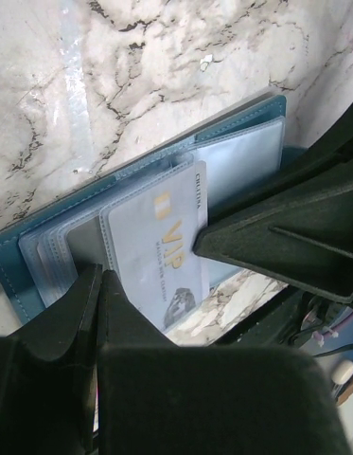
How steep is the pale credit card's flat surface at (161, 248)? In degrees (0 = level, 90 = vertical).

4 degrees

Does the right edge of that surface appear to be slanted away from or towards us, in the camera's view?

away

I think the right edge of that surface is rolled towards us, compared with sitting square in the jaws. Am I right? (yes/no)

no

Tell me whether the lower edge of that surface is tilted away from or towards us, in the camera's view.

away

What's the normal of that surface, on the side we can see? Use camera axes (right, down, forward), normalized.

x=0.68, y=0.40, z=-0.62

